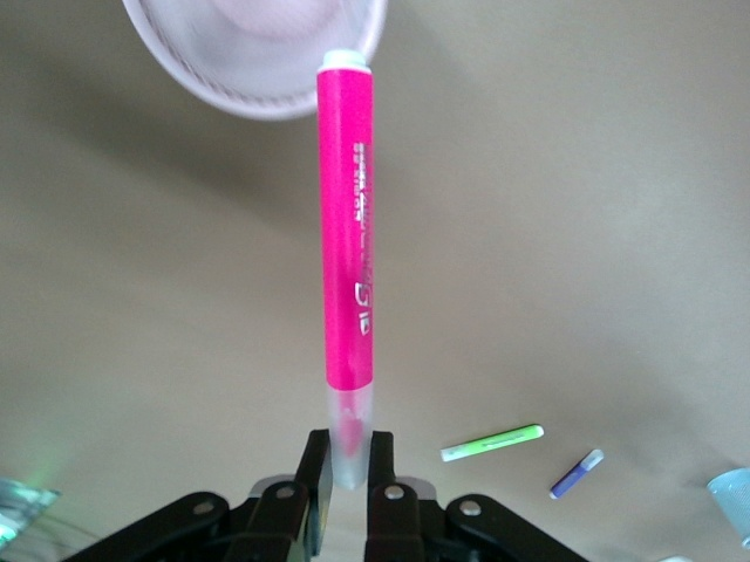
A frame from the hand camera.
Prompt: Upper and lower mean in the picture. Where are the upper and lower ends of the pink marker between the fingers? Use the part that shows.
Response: x=344, y=50 and x=353, y=488

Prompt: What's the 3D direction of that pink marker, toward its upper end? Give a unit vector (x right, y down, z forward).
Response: [-0.01, -0.96, -0.26]

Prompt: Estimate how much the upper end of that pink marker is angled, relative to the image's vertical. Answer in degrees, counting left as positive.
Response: 1

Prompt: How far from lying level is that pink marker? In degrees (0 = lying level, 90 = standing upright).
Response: 26°

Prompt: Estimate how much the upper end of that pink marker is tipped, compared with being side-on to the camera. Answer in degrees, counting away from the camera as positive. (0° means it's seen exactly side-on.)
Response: -18

